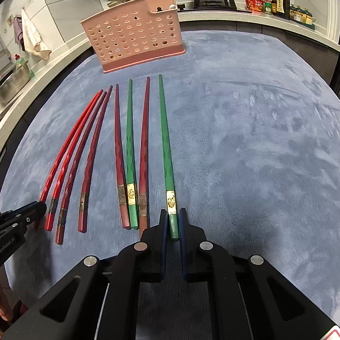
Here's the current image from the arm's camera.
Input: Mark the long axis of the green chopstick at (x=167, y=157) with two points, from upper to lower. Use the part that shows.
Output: (x=160, y=74) and (x=175, y=240)
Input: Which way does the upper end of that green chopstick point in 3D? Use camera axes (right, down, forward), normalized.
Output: x=-0.08, y=-0.86, z=0.51
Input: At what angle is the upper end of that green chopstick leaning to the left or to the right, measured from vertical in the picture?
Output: 5° left
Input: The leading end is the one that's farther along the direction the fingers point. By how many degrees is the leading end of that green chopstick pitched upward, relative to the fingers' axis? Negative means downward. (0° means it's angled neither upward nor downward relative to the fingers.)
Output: 46
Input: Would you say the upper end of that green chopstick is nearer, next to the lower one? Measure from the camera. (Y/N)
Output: N
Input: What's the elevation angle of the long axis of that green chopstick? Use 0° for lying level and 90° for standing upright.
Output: 1°
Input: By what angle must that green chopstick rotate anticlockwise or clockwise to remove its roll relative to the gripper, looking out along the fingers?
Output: turn it 8° clockwise
